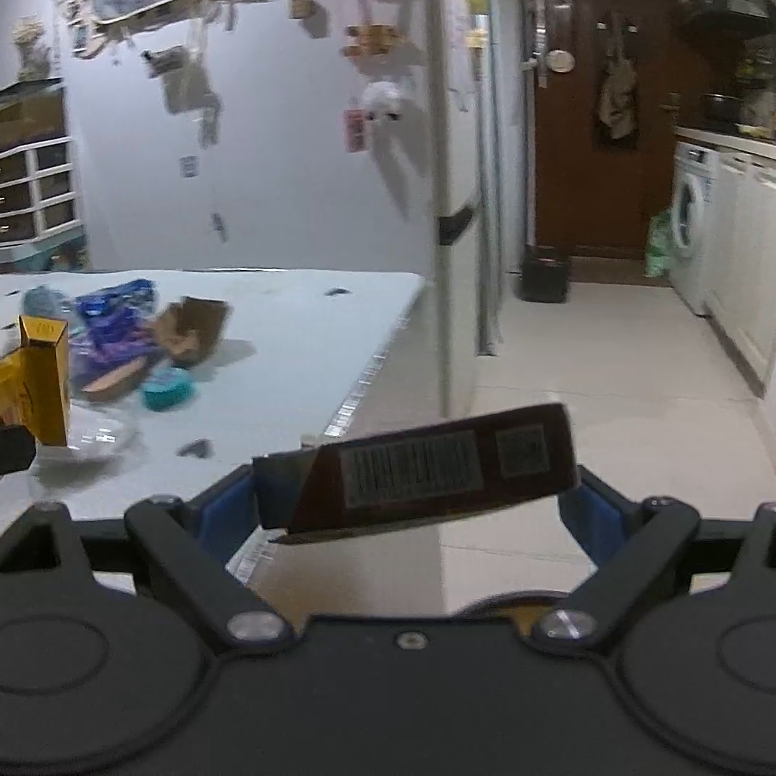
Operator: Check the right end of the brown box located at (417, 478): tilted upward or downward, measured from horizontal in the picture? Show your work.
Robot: Ends: right (574, 444); left (259, 504)
Result: up
